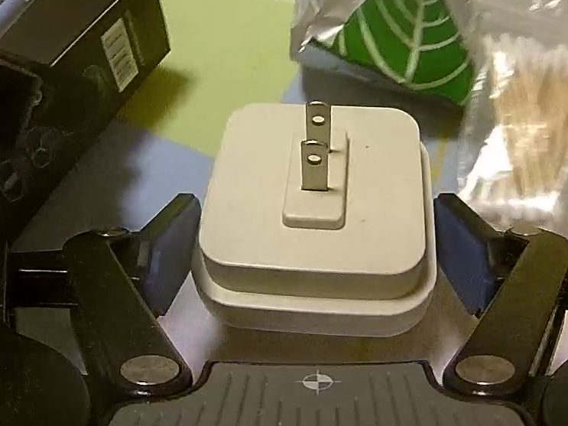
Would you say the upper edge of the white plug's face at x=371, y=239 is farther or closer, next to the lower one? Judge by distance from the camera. farther
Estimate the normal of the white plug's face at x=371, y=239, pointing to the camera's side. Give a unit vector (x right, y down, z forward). [-0.10, -0.56, -0.83]
